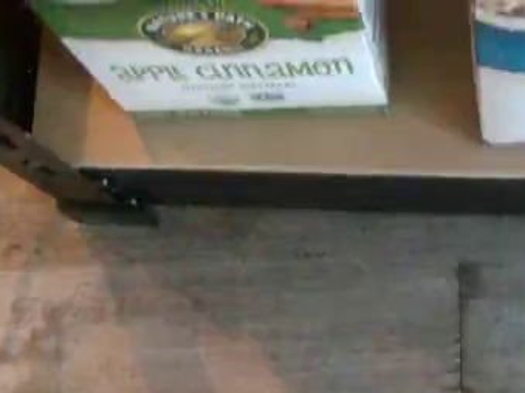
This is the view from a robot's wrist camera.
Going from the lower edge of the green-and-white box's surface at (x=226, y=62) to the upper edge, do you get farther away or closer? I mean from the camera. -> Closer
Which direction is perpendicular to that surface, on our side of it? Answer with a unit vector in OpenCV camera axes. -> x=-0.01, y=0.95, z=-0.31
